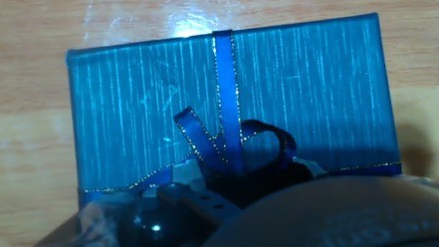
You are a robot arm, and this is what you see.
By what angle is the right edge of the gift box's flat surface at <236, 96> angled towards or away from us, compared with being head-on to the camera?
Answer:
4 degrees away from us
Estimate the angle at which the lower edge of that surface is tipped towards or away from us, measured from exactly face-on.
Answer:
0 degrees
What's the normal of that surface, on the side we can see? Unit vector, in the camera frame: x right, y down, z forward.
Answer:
x=0.02, y=0.06, z=-1.00
